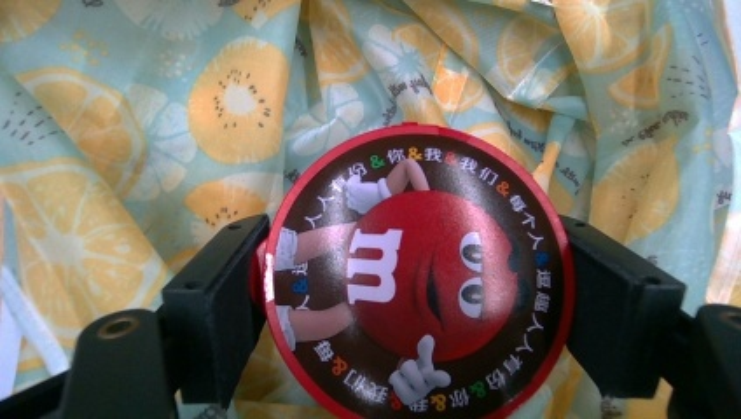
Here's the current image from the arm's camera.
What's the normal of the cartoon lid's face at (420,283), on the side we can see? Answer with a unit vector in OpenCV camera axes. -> x=0.01, y=-0.07, z=-1.00
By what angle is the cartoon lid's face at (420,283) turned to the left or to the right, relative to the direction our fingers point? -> 0°.
